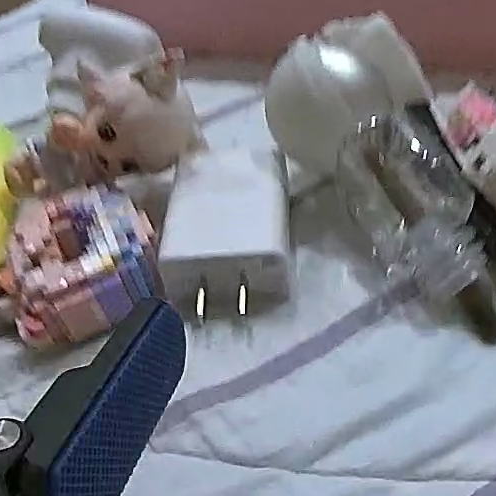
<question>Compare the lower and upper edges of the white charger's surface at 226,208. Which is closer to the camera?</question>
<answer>The lower edge</answer>
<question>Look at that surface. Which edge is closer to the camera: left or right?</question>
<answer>The right edge</answer>
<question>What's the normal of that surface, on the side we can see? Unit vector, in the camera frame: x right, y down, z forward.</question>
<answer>[-0.17, -0.67, -0.72]</answer>
